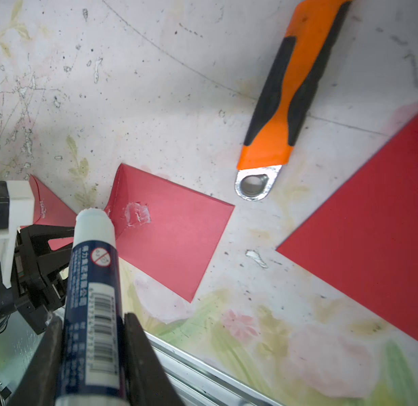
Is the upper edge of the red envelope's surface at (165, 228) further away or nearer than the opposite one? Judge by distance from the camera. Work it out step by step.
Normal (right, down, forward): [-0.20, 0.33, -0.92]
Result: Nearer.
